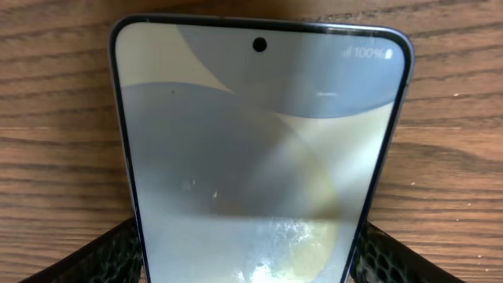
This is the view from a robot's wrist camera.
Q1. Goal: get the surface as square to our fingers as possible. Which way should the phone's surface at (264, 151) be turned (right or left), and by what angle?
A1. turn it right by 1°

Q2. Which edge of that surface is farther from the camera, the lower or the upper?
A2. the lower edge

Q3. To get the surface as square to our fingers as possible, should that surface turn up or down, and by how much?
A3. 0°

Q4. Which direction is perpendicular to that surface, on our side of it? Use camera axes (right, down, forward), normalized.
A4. x=-0.02, y=0.44, z=-0.90

